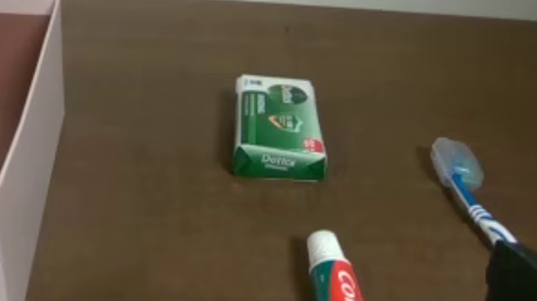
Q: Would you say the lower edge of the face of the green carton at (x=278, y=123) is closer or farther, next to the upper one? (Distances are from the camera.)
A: Closer
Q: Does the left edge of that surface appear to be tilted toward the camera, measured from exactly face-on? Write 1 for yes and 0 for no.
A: 1
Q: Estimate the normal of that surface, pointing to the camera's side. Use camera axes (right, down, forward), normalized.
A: [0.13, -0.76, -0.63]
